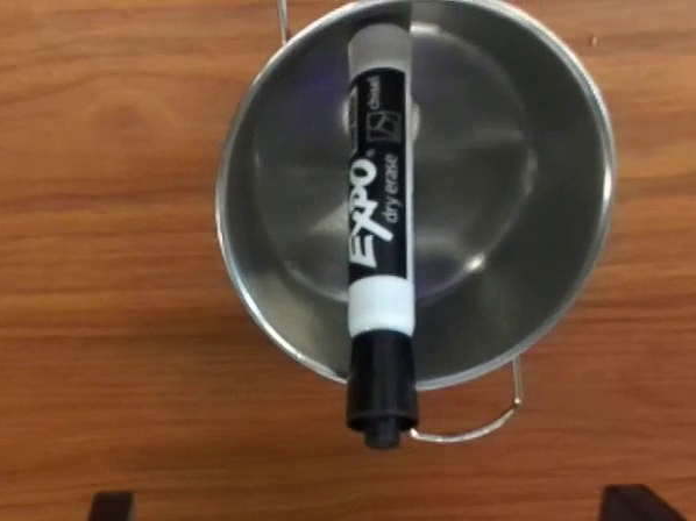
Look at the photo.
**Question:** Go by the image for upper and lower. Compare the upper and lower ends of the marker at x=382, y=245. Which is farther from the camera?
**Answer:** The upper end.

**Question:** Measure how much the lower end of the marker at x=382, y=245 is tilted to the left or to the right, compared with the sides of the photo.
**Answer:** 0°.

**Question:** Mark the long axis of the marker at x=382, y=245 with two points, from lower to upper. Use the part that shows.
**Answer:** x=381, y=448 and x=382, y=22

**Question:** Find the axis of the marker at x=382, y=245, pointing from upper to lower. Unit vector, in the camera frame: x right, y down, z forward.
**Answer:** (0.00, 0.87, -0.50)

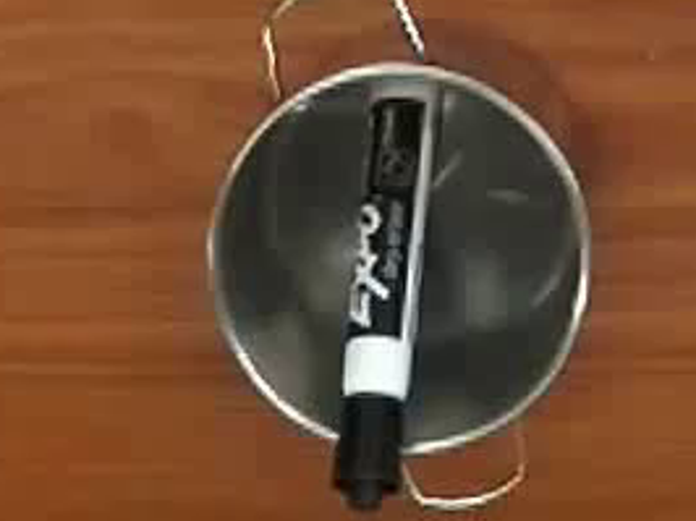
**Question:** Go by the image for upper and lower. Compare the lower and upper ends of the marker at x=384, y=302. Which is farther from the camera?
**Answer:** The upper end.

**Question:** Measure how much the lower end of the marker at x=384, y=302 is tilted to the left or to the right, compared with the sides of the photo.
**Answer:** To the left by 6°.

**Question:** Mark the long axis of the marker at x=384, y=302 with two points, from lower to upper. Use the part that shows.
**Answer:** x=363, y=510 and x=406, y=81

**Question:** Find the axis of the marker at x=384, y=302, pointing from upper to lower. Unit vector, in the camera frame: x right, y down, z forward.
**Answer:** (-0.09, 0.89, -0.44)

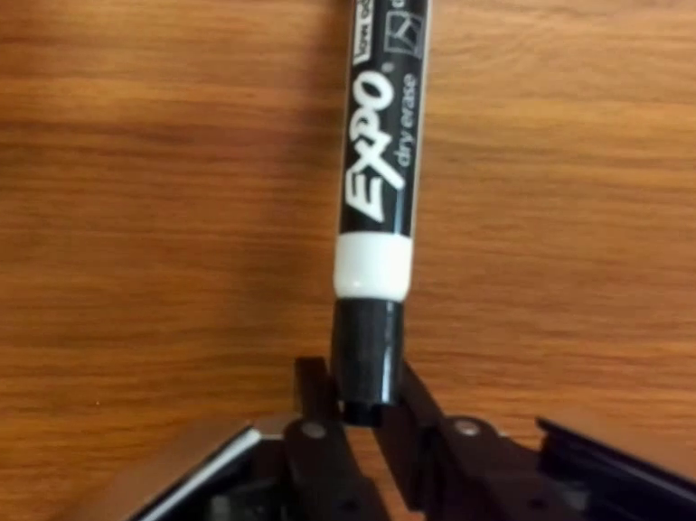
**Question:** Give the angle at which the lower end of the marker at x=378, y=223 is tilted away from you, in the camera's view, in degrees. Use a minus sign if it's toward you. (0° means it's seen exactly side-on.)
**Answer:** -6

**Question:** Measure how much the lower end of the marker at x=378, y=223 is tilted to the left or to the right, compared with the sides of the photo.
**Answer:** To the left by 5°.

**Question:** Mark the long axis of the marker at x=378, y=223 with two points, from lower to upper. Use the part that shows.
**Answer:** x=359, y=424 and x=399, y=0

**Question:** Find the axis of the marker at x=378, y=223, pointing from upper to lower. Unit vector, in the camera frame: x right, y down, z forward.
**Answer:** (-0.08, 1.00, -0.04)

